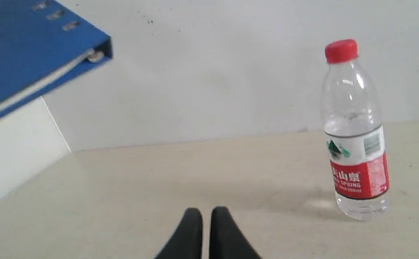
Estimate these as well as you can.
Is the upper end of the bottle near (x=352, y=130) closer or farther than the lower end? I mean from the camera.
closer

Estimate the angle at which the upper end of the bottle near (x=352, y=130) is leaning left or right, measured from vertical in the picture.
8 degrees left

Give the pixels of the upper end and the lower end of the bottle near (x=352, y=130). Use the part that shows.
(x=340, y=40) and (x=365, y=220)

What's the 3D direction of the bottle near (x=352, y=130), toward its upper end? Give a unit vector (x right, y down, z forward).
x=-0.24, y=-0.95, z=-0.20

